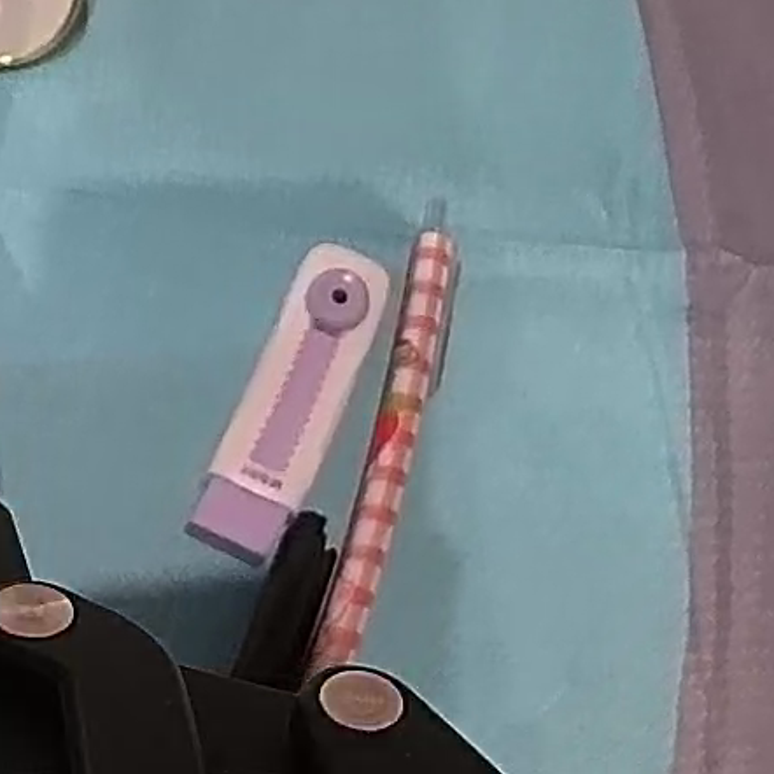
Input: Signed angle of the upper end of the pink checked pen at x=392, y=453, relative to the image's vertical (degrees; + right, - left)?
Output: 15
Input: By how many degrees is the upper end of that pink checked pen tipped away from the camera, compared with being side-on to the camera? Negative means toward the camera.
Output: 23
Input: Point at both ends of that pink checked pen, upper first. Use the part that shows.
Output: x=441, y=226 and x=324, y=674
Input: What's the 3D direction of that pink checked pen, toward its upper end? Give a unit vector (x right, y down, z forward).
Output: [0.20, -0.88, 0.42]
